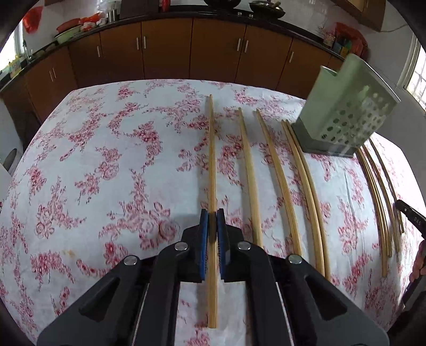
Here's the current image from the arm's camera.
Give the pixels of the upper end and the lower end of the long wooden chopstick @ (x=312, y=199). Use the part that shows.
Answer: (x=284, y=119) and (x=324, y=282)
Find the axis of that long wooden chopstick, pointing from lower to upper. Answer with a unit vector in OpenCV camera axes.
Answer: x=0.02, y=-0.83, z=0.56
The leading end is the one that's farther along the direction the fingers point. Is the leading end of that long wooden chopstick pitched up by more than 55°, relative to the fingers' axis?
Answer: Nope
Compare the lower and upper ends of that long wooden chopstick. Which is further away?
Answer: Upper
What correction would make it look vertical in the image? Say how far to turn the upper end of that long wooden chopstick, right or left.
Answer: Turn it 14° right
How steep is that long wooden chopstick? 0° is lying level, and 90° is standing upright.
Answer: 0°
